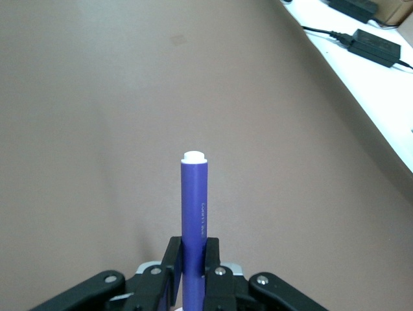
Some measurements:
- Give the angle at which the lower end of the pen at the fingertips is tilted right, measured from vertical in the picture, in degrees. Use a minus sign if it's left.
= -1
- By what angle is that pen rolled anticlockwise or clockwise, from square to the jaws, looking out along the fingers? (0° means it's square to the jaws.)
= clockwise by 2 deg
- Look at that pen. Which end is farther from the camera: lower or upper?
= the lower end
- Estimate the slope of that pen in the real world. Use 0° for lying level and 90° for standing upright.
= 30 deg
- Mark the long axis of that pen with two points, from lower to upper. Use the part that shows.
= 193,310 and 194,151
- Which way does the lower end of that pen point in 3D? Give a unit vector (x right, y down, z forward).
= x=-0.02, y=0.99, z=0.10
